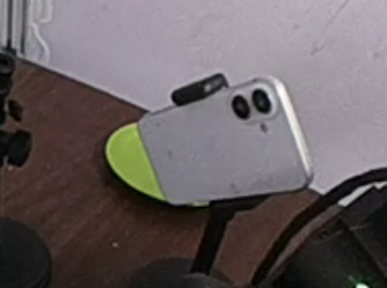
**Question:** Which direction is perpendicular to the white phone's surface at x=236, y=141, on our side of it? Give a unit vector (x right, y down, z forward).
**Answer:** (-0.67, 0.36, -0.65)

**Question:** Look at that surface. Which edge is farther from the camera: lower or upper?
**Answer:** Lower

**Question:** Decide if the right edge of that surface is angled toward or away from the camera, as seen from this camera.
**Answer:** Toward

